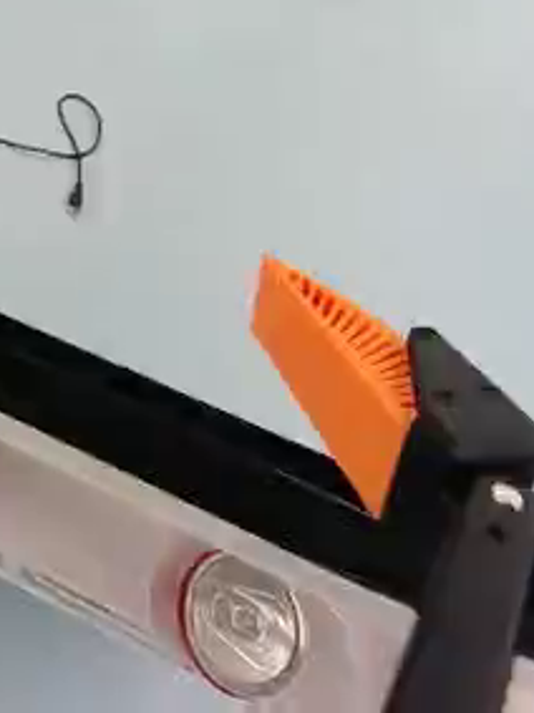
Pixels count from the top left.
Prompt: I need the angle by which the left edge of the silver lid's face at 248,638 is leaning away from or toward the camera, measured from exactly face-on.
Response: Toward by 7 degrees.

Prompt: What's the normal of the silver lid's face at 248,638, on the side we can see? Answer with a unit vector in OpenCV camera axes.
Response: [0.18, -0.13, -0.98]

